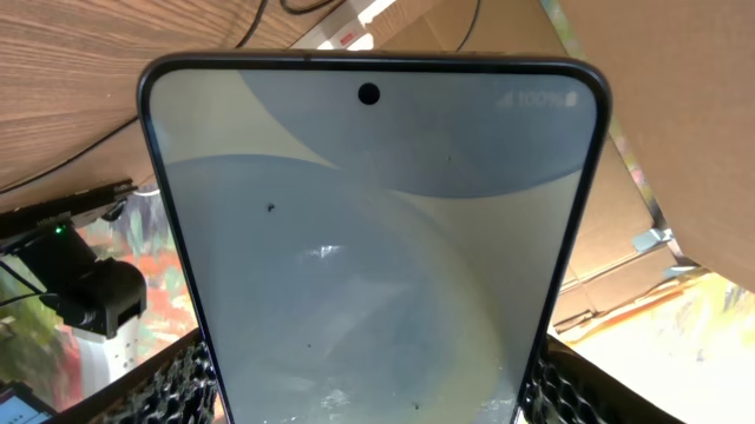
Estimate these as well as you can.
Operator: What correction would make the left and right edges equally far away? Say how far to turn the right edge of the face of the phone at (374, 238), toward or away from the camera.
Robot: Turn it away from the camera by 2 degrees
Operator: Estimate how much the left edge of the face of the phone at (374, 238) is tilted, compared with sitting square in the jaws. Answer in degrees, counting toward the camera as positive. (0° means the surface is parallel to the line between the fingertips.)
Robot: -1
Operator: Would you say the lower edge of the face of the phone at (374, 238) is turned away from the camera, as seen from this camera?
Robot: Yes
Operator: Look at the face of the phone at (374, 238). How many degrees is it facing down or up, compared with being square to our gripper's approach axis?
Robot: Down by 1 degree
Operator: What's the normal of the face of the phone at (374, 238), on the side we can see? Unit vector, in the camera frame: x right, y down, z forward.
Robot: x=-0.03, y=0.45, z=-0.89
